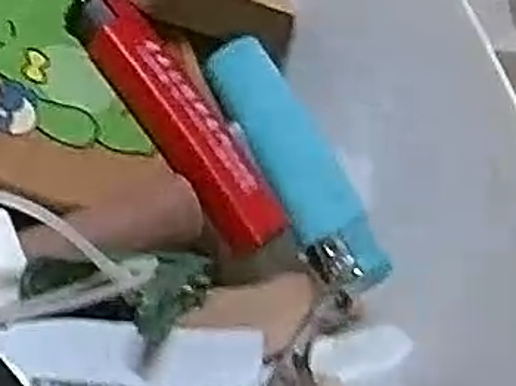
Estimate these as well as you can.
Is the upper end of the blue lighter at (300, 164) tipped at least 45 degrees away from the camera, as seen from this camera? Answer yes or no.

no

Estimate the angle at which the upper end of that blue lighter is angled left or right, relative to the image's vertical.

left by 30 degrees

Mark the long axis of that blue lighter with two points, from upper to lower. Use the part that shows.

(223, 43) and (367, 290)

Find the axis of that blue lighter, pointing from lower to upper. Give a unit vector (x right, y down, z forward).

[-0.46, -0.75, 0.48]

